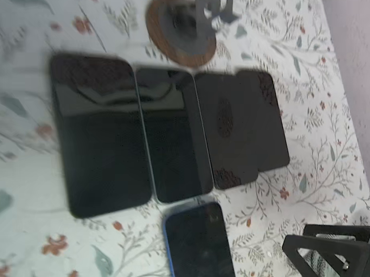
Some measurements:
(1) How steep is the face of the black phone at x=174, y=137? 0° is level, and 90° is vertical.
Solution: 1 degree
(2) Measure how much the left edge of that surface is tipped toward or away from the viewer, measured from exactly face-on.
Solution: toward the viewer by 23 degrees
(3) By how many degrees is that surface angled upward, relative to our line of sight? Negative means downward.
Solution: 15
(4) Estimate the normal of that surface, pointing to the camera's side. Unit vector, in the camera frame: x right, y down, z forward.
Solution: x=0.40, y=-0.24, z=-0.88
